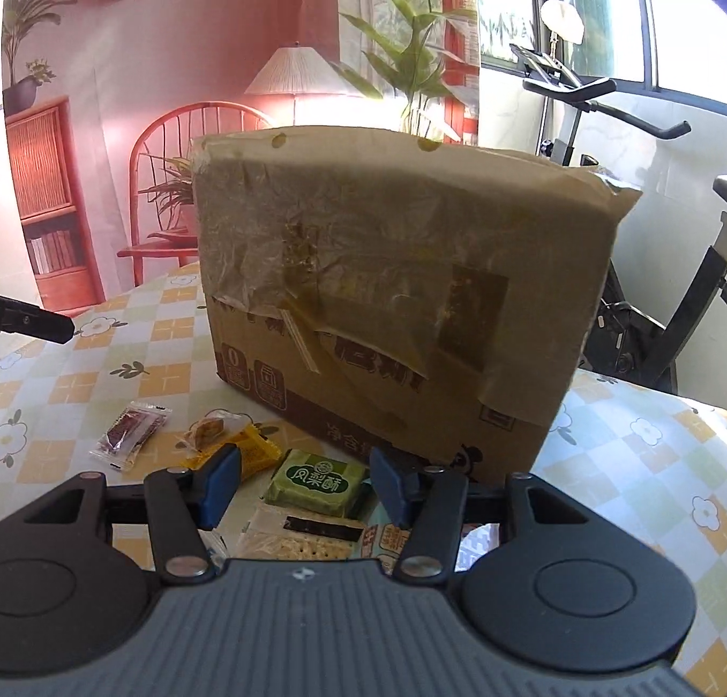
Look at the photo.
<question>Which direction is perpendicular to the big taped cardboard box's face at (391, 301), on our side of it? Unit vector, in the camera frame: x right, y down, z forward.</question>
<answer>(-0.55, 0.44, -0.71)</answer>
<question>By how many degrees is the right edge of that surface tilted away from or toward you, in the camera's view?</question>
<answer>32° toward me</answer>
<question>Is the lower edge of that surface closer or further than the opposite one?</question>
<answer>Further</answer>
